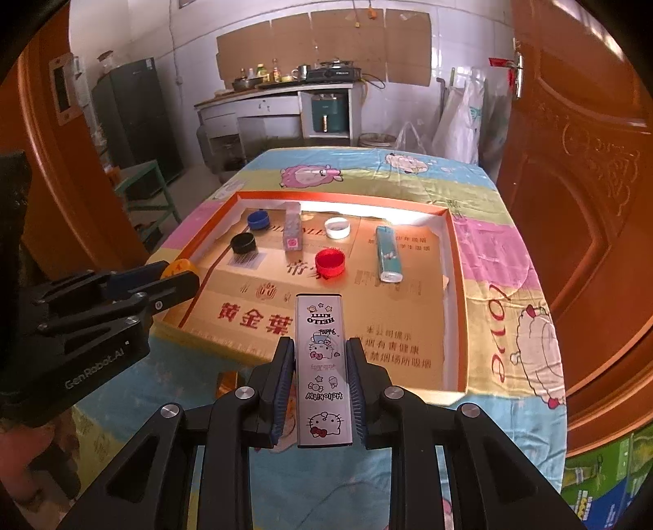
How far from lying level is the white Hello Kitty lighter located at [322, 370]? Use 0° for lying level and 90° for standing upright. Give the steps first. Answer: Ends: upper [318, 293]; lower [327, 446]
Axis, lower to upper (right, down, forward): x=-0.07, y=-0.82, z=0.57
Up: x=-0.06, y=-0.71, z=-0.70
Result: 10 degrees
